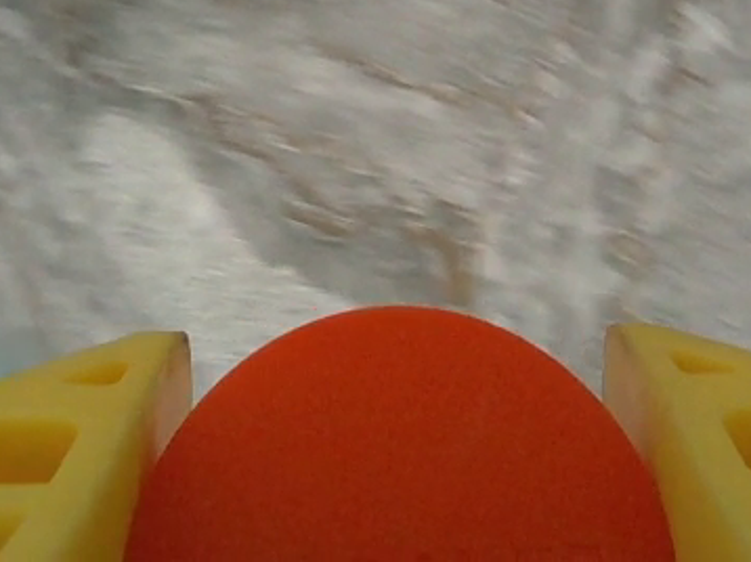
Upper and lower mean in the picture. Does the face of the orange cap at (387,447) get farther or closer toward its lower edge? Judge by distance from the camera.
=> closer
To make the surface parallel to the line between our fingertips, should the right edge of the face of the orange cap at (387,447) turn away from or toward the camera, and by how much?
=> turn it 2 degrees away from the camera
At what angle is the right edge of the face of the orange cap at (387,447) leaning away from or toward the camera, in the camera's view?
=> 3 degrees toward the camera
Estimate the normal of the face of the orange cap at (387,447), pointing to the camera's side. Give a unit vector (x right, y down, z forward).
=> [-0.06, -0.38, -0.92]
